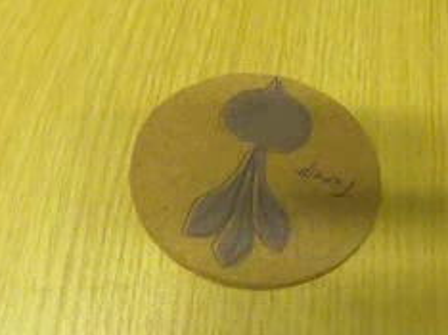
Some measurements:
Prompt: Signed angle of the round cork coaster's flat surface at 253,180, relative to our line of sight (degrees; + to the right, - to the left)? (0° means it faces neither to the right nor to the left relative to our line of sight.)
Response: 9

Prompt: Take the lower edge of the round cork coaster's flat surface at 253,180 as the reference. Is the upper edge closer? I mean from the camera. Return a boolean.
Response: false

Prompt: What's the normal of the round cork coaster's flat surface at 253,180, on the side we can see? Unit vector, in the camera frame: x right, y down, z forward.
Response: [0.10, -0.48, -0.87]

